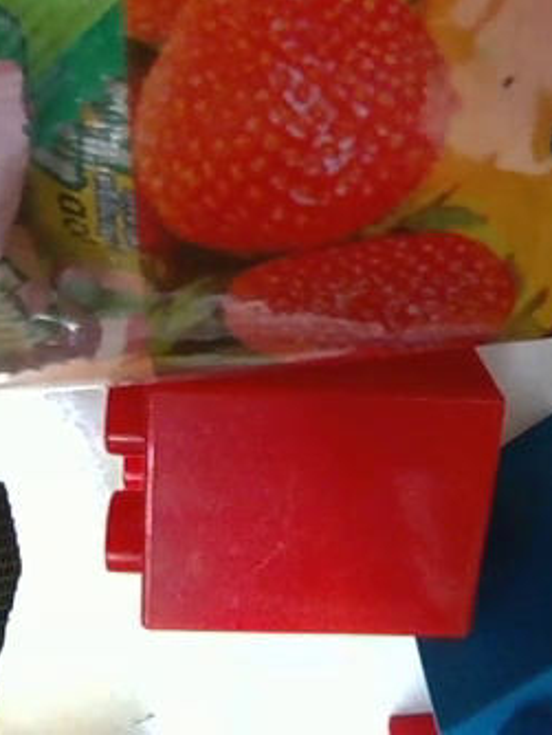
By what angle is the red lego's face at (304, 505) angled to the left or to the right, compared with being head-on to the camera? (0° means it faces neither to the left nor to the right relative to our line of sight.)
3 deg right
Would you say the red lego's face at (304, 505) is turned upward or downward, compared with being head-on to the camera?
down
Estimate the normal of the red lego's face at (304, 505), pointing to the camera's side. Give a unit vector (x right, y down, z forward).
x=0.01, y=0.41, z=-0.91
